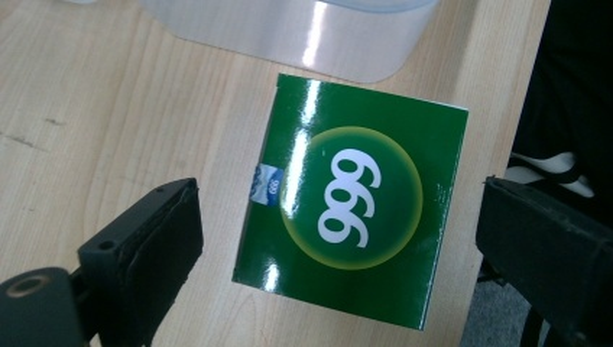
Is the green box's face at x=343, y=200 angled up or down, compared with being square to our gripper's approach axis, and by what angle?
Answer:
up by 21 degrees
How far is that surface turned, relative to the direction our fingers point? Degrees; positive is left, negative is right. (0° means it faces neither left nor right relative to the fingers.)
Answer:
5
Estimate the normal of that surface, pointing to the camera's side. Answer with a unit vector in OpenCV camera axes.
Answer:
x=-0.08, y=-0.06, z=-1.00
